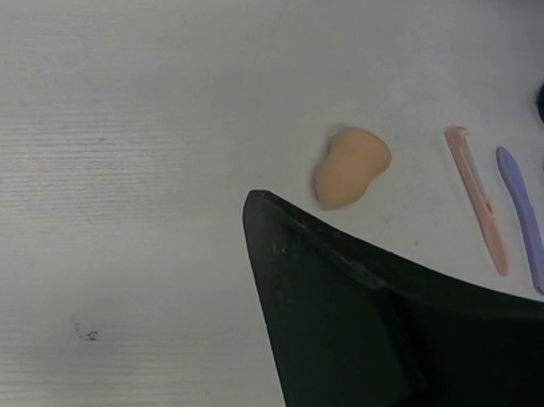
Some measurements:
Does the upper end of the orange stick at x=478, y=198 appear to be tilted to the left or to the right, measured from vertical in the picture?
left
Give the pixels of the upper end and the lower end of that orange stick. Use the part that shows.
x=451, y=127 and x=506, y=274
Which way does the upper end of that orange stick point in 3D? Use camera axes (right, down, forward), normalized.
x=-0.28, y=-0.96, z=-0.06
